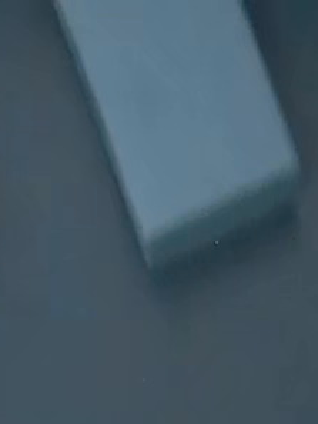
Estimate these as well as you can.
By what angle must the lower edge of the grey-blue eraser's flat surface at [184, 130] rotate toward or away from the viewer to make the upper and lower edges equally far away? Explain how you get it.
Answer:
Normal (right, down, forward): (-0.12, -0.48, -0.87)
Result: Turn it away from the viewer by 32°.
